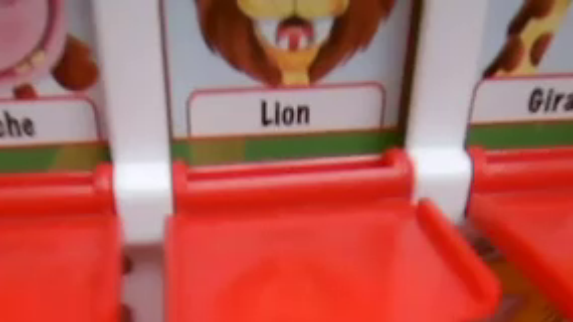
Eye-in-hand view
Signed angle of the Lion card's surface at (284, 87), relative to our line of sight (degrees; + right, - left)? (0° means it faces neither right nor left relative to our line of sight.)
7
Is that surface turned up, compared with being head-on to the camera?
no
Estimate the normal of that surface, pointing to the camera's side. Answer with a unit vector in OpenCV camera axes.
x=0.12, y=0.32, z=-0.94
